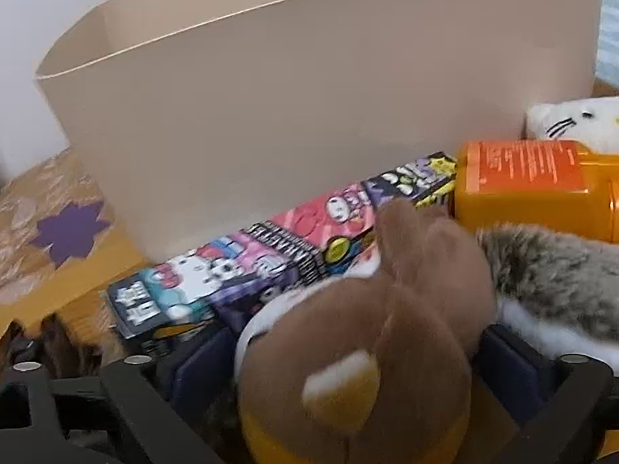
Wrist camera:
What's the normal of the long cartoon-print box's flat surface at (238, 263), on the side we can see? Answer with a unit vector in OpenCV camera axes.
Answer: [-0.10, -0.80, -0.60]
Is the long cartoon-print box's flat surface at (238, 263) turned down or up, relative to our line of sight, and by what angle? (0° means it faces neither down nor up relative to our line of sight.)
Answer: 50 degrees up
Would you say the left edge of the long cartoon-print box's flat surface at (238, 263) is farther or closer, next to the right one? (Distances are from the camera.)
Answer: farther
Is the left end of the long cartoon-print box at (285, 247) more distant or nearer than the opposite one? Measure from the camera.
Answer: nearer
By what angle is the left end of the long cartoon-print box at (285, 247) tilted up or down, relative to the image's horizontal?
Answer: 28 degrees down
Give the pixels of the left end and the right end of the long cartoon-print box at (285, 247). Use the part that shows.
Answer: (119, 336) and (452, 158)
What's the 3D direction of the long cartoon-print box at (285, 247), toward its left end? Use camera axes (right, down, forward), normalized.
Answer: [-0.81, 0.43, -0.40]
